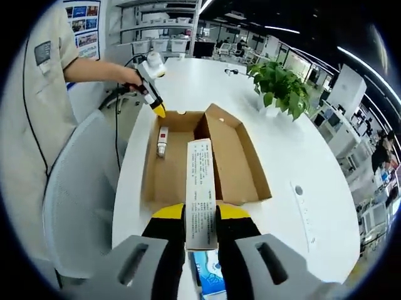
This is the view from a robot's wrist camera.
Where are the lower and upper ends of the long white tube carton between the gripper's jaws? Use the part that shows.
(x=200, y=250) and (x=198, y=138)

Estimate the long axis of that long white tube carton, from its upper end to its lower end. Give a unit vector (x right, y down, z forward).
(0.02, 0.84, -0.55)

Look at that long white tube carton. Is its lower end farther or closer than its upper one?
Closer.

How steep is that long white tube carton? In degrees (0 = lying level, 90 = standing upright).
6°.

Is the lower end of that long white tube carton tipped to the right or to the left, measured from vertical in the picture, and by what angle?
1° to the right.

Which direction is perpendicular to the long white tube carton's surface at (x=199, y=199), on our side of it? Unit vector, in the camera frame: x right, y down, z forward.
(-0.14, -0.54, -0.83)

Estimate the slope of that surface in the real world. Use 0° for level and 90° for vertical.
17°.

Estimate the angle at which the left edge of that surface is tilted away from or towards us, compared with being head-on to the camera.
9° away from us.

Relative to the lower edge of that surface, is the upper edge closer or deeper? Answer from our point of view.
Deeper.

